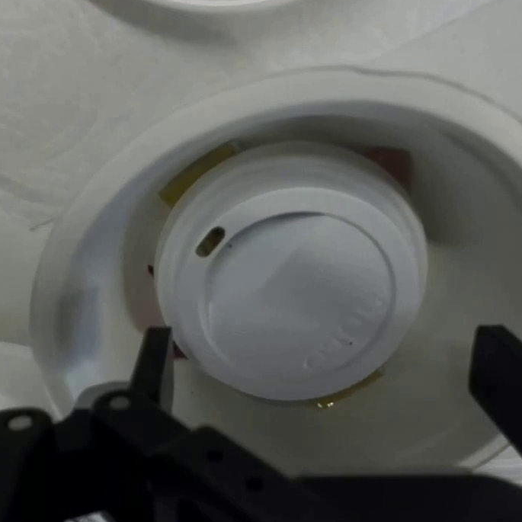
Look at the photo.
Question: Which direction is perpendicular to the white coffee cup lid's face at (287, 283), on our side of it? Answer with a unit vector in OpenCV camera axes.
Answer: [0.06, 0.44, -0.90]

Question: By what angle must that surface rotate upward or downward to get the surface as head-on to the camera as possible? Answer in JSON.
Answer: {"turn": "up", "degrees": 28}

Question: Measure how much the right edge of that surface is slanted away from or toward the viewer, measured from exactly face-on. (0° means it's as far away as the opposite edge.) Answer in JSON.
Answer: {"direction": "away", "degrees": 7}

